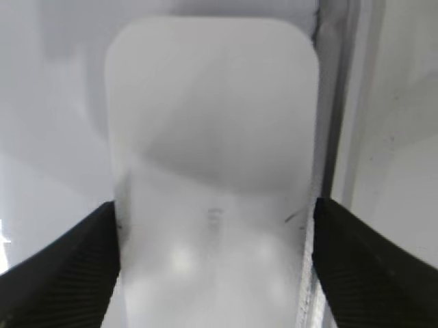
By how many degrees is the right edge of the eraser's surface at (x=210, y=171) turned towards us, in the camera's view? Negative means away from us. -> 2
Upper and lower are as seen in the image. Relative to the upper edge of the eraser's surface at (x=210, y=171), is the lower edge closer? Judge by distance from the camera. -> no
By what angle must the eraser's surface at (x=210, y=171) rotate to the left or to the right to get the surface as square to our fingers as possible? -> turn it 2 degrees right
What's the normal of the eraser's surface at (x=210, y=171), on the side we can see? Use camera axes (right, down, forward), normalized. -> (-0.01, 0.31, -0.95)
